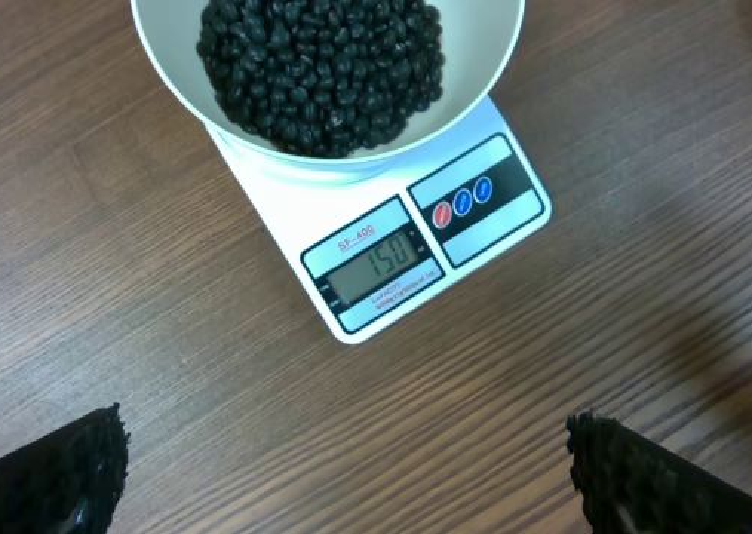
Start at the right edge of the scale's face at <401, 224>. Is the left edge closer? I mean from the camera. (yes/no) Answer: yes
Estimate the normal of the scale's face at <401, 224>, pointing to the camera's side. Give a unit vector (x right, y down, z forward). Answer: [0.14, 0.03, -0.99]
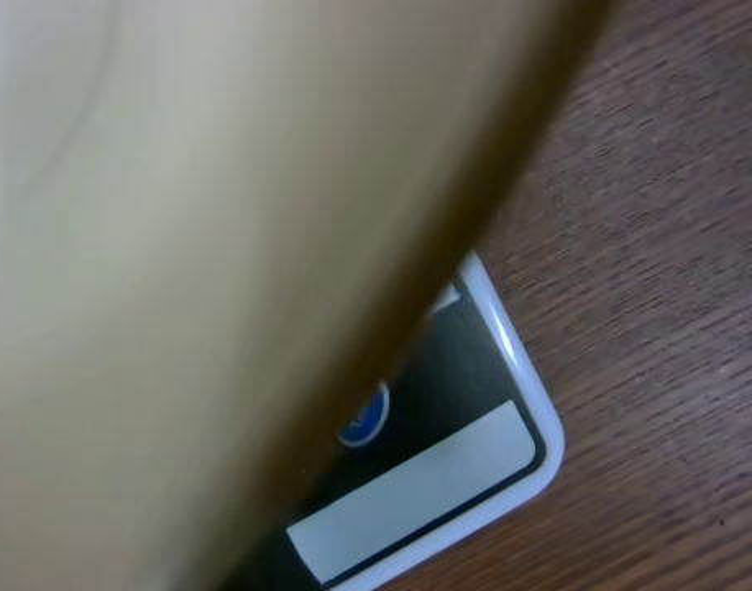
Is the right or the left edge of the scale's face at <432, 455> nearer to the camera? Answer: left
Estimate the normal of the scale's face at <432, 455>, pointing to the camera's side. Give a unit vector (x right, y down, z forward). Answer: [0.30, 0.11, -0.95]
